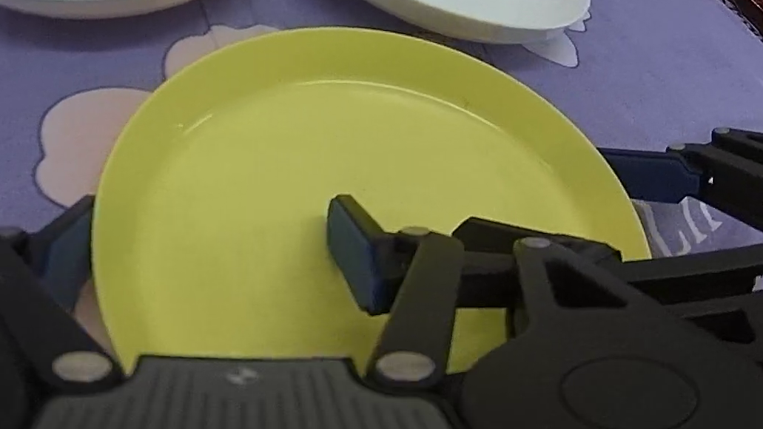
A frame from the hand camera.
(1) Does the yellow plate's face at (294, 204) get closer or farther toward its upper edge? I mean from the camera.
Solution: Farther
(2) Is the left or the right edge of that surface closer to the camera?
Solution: The left edge
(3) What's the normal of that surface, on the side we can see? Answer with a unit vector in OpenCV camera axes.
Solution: [0.31, -0.54, -0.78]
